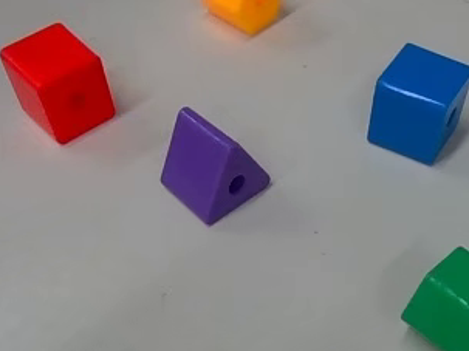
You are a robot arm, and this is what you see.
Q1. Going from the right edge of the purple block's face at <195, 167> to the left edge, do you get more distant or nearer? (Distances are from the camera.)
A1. more distant

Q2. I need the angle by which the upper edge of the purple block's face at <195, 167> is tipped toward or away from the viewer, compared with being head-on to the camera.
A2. toward the viewer by 10 degrees

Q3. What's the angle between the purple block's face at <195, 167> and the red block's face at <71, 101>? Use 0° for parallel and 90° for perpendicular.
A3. 84 degrees

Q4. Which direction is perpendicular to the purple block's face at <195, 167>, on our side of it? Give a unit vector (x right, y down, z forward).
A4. (-0.68, 0.12, -0.72)

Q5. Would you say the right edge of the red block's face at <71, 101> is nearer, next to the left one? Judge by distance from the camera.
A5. no

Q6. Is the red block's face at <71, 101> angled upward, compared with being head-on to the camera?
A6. no

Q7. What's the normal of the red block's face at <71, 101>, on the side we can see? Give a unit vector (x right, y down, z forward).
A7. (0.60, 0.50, -0.63)

